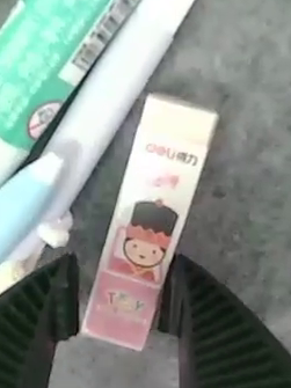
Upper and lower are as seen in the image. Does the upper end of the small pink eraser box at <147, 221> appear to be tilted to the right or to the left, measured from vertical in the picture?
To the right
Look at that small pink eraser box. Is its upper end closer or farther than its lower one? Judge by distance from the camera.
Closer
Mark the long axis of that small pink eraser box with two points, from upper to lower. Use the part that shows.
<184, 102> and <109, 343>
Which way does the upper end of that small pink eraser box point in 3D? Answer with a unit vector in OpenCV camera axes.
[0.28, -0.91, -0.30]
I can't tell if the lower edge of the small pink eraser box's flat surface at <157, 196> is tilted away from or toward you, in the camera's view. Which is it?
Away from me
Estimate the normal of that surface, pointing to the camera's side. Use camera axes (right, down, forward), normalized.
[-0.09, 0.31, -0.95]
